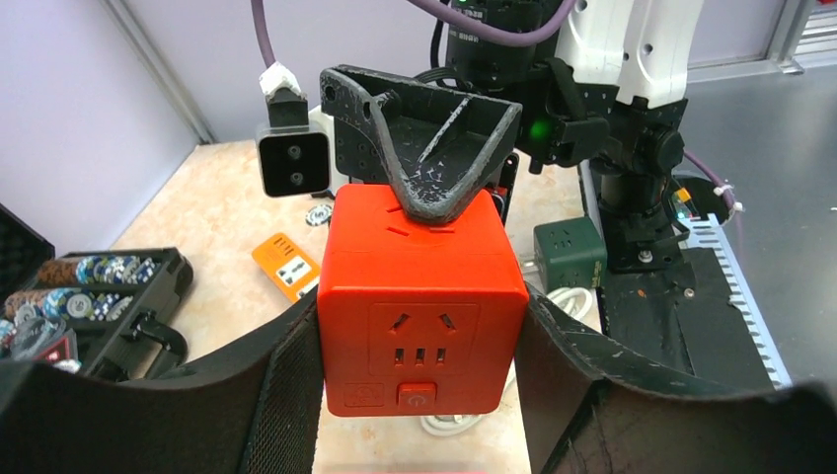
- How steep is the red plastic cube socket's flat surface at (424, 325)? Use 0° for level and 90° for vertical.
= 76°.
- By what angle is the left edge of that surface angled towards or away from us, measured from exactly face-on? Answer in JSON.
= {"direction": "towards", "degrees": 5}
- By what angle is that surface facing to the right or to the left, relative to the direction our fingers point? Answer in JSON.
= {"direction": "right", "degrees": 4}
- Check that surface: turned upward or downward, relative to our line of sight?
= Down.
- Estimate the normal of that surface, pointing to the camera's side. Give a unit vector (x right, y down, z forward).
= [0.05, 0.50, -0.86]
